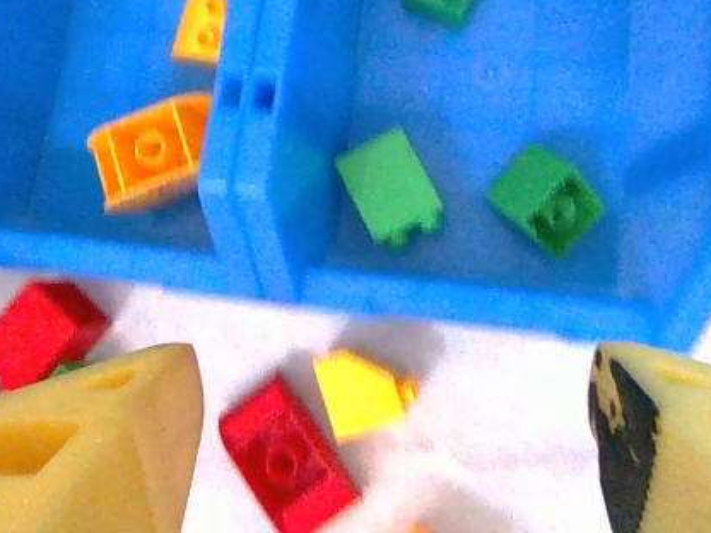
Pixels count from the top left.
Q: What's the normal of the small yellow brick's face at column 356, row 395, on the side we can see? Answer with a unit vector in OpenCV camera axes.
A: [-0.14, -0.01, -0.99]
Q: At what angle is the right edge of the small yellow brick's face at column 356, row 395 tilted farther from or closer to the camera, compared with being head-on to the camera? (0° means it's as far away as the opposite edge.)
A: Closer by 8°
